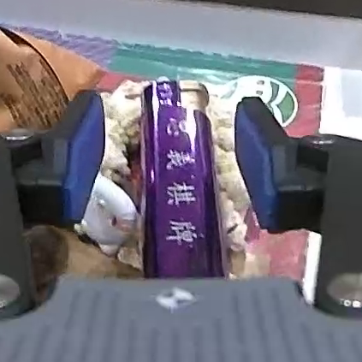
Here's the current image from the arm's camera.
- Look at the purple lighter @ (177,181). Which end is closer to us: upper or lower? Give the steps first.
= Ends: upper (167,79); lower (188,281)
Axis, lower to upper (right, down, forward): (-0.08, -0.78, 0.62)
Result: The lower end.
